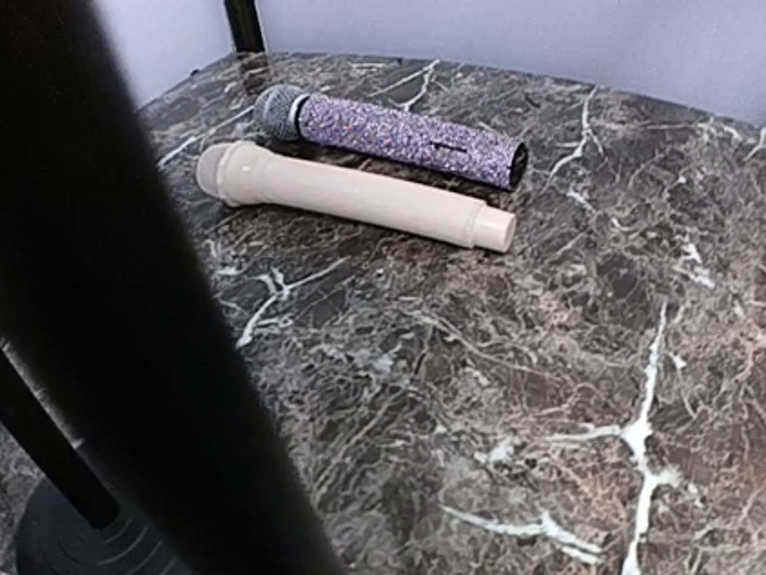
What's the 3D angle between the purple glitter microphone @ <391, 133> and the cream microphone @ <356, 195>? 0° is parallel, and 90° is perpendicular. 7°
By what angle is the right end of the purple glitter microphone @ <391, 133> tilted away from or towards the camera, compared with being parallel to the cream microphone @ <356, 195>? Towards by 6°
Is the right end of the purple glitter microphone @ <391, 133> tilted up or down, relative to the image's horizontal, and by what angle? Down by 13°
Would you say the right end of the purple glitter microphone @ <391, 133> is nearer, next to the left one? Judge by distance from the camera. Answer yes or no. Yes
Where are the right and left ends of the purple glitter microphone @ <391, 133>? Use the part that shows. <524, 169> and <255, 106>
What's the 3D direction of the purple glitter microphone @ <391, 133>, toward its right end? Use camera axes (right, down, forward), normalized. [0.83, 0.32, -0.45]
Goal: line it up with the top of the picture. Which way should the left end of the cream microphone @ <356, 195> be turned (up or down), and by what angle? Turn it down by 13°
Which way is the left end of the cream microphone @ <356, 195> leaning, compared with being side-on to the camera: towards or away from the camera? Away
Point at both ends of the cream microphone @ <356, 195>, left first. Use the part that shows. <197, 165> and <513, 235>
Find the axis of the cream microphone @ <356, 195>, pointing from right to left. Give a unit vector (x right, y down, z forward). [-0.89, -0.27, 0.36]
